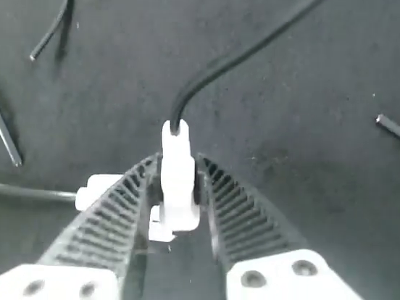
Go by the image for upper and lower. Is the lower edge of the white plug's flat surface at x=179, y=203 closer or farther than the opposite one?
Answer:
Farther.
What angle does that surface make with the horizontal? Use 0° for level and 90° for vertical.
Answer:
28 deg.
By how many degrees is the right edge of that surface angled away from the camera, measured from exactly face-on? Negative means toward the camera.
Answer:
1
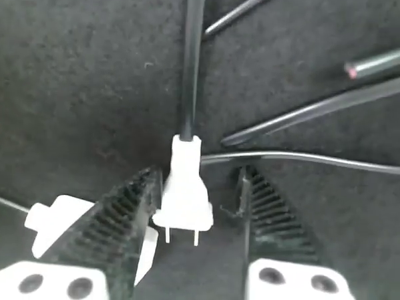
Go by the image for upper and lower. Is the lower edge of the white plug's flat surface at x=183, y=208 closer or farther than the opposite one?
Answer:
Farther.
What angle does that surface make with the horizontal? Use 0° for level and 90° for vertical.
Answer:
18 deg.
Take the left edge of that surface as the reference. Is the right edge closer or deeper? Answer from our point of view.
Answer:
Closer.
